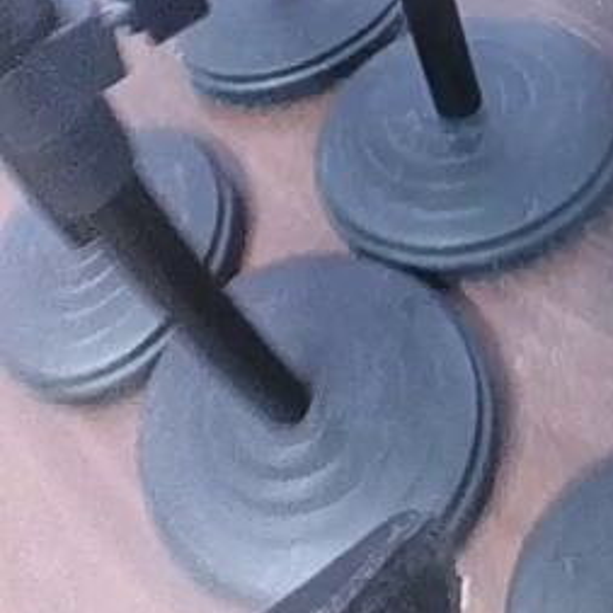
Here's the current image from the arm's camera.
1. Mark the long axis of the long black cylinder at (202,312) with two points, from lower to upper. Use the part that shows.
(301,418) and (111,199)
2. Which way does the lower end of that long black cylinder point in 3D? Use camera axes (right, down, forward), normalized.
x=0.40, y=0.52, z=0.75
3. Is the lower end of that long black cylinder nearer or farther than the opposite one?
farther
